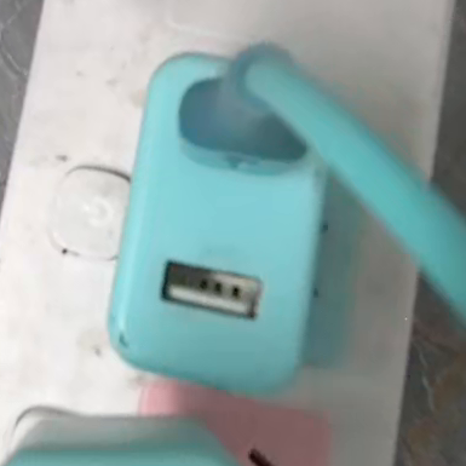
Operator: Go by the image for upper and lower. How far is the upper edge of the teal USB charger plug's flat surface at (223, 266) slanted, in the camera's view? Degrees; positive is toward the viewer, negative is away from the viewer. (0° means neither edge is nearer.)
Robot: 6
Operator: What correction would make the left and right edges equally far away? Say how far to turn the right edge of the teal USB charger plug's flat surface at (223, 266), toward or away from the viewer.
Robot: Turn it 1 degree toward the viewer
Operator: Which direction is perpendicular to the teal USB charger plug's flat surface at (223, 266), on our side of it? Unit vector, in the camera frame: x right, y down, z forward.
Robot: (0.03, 0.07, -1.00)
